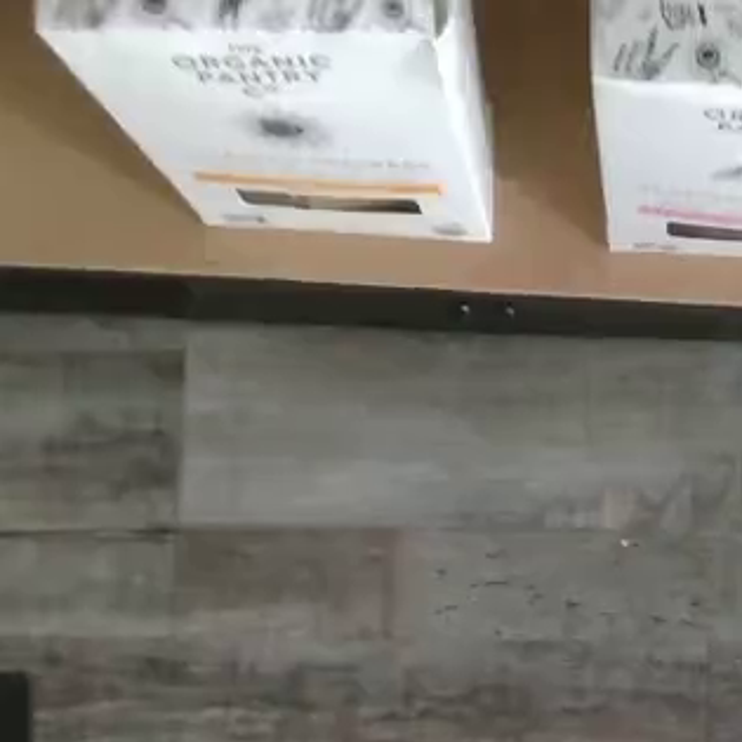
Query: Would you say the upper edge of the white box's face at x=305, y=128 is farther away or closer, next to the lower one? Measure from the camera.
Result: closer
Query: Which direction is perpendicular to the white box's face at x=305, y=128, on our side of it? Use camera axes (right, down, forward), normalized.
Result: x=-0.05, y=0.97, z=-0.24
